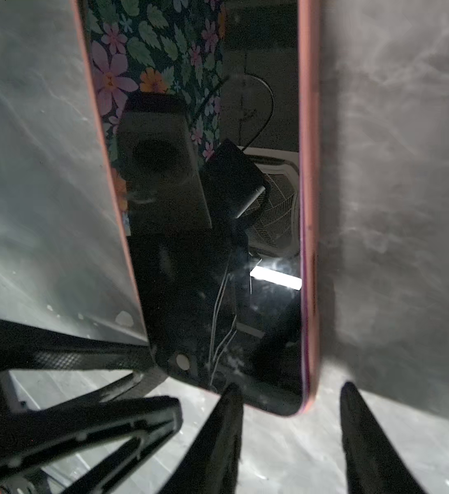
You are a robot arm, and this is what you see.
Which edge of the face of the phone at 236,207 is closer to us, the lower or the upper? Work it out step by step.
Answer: Normal (right, down, forward): x=-0.49, y=0.27, z=-0.83
Result: the upper edge
